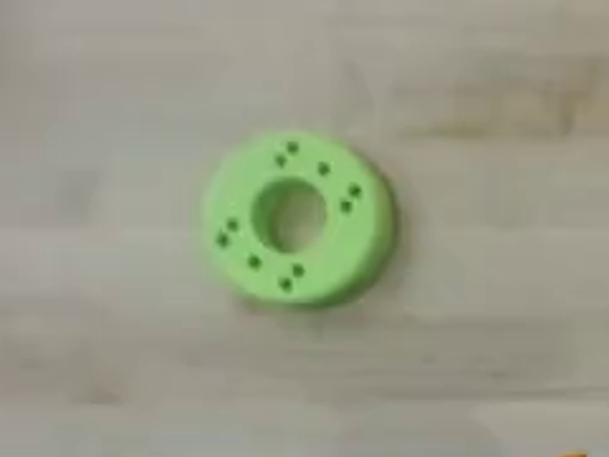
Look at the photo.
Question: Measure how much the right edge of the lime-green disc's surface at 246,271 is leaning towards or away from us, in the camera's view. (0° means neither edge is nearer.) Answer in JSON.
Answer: {"direction": "towards", "degrees": 30}

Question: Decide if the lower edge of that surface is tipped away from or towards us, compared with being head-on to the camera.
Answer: Towards

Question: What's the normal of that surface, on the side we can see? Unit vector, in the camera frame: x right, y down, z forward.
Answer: [-0.44, -0.25, -0.86]

